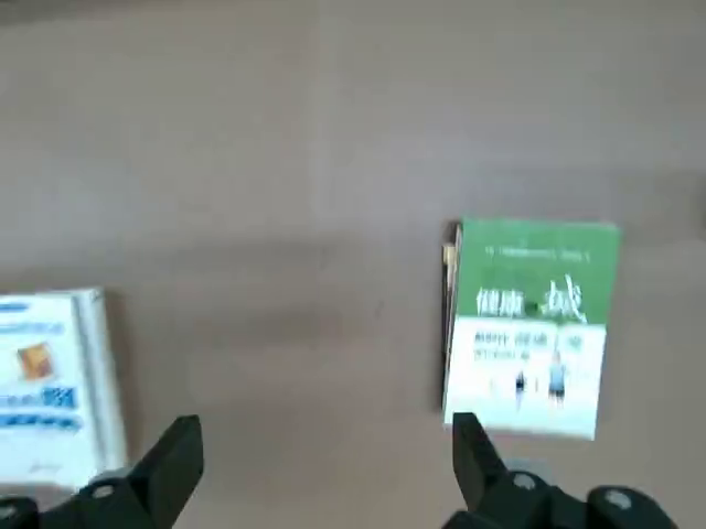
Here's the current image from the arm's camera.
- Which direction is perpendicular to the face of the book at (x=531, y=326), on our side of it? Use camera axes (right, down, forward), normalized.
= x=-0.05, y=0.10, z=-0.99
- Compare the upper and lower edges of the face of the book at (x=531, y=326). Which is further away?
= lower
